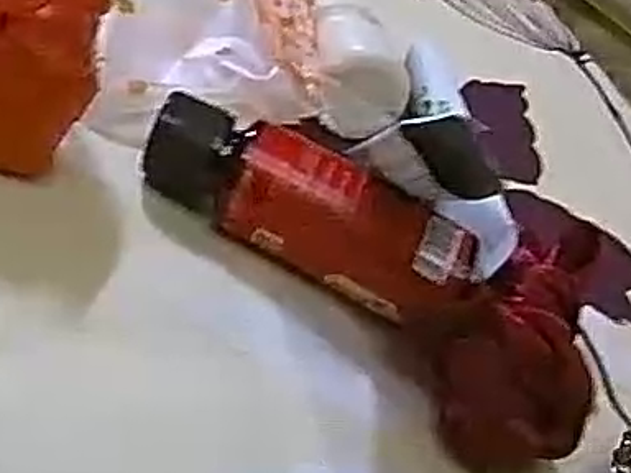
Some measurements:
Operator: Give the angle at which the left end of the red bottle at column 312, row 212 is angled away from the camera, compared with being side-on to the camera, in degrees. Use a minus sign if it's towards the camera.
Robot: 4
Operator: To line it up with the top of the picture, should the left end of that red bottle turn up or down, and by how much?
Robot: Turn it 27 deg down.
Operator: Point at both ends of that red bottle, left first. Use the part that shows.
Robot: column 149, row 133 and column 470, row 298
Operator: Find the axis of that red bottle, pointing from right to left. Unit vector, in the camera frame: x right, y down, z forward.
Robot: [-0.90, -0.43, 0.05]
